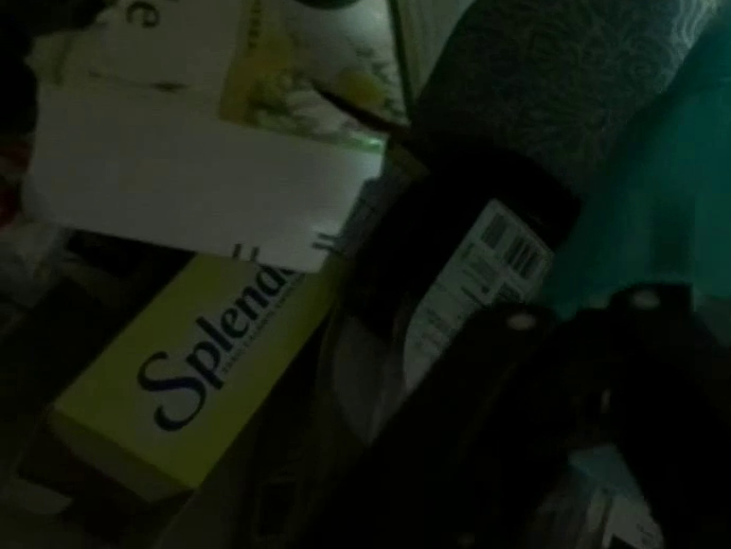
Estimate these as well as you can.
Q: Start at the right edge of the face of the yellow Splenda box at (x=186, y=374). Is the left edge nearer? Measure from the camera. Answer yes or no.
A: yes
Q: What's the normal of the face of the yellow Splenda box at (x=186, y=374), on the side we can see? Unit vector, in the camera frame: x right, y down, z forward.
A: [0.46, -0.19, -0.86]
